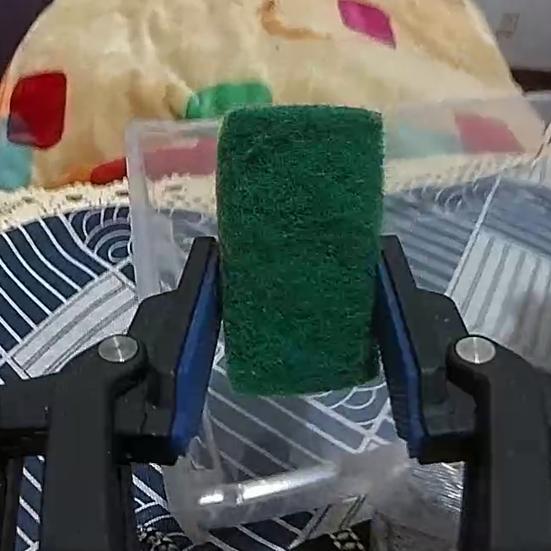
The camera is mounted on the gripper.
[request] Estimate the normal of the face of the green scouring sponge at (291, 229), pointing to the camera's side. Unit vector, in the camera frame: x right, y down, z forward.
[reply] x=0.00, y=0.21, z=-0.98
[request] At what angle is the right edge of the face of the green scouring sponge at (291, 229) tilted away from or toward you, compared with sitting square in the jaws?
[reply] away by 2°
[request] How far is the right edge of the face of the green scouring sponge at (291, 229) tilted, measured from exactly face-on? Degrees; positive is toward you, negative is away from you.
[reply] -2
